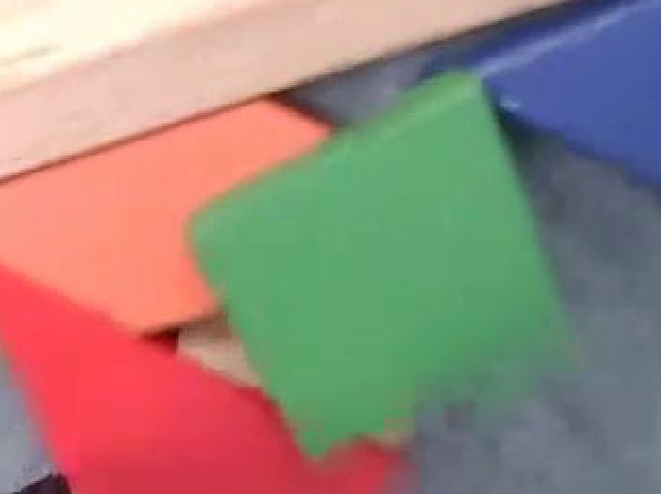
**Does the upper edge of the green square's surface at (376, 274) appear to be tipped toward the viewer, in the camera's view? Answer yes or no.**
Yes.

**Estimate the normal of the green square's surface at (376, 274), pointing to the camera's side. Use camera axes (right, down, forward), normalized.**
(0.18, 0.30, -0.94)

